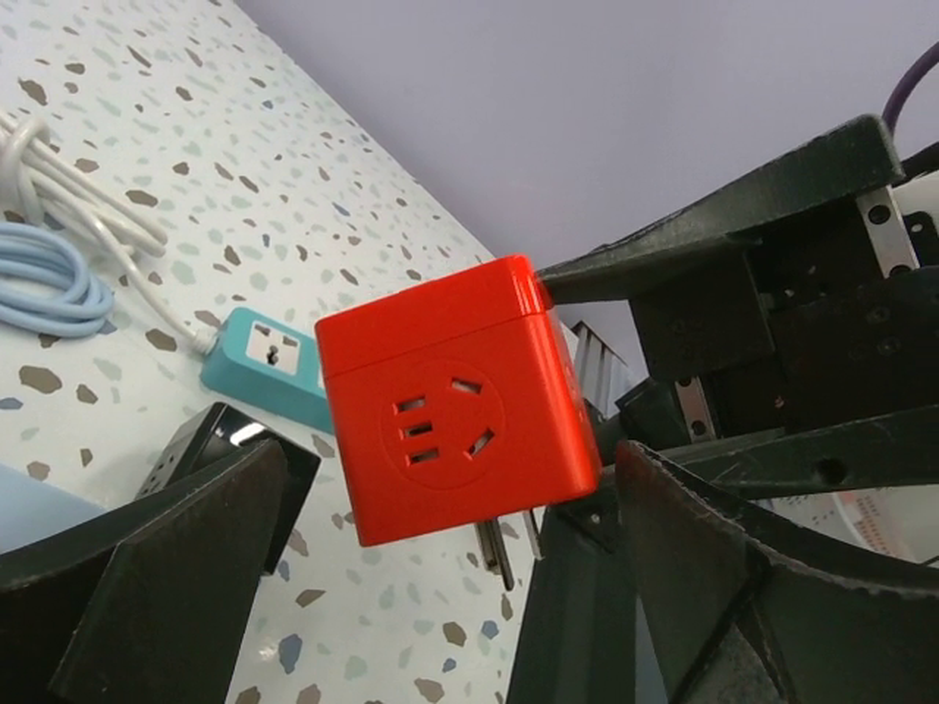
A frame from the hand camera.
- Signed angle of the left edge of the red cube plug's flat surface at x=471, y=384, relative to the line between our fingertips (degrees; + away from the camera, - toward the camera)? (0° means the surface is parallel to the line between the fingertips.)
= 13
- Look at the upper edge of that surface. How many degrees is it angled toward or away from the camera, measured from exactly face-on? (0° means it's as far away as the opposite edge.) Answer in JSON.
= {"direction": "away", "degrees": 4}
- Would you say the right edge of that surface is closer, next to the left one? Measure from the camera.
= yes
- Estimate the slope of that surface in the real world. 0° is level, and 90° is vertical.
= 66°
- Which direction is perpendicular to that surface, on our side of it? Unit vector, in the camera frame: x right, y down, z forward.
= (-0.22, -0.13, -0.97)
